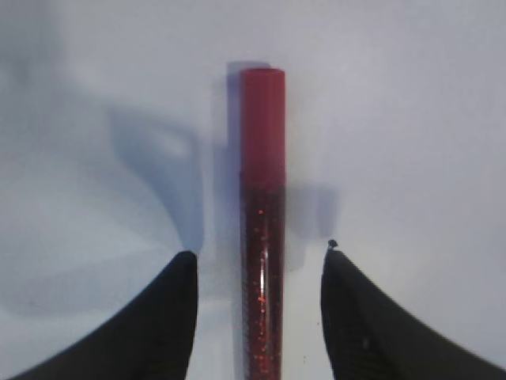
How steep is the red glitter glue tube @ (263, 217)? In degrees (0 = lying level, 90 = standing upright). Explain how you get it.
Ends: lower (261, 379); upper (264, 68)
Axis, upper to lower (right, down, forward): (0.00, 0.93, 0.37)
Up: (0.14, 0.42, -0.90)
Result: 3 degrees.
